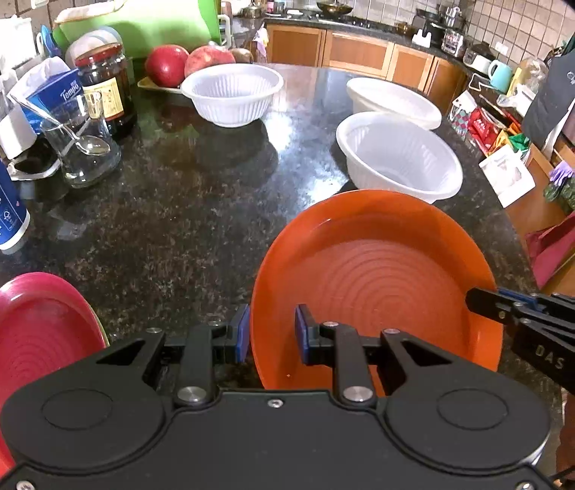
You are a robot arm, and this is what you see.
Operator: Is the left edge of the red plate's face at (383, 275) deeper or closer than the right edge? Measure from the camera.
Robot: Closer.
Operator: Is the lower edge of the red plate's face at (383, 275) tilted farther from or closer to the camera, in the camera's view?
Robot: Closer to the camera.
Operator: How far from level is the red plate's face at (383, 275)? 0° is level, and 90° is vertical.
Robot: 11°.
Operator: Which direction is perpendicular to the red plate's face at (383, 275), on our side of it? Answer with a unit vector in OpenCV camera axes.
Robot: (0.08, -0.41, -0.91)
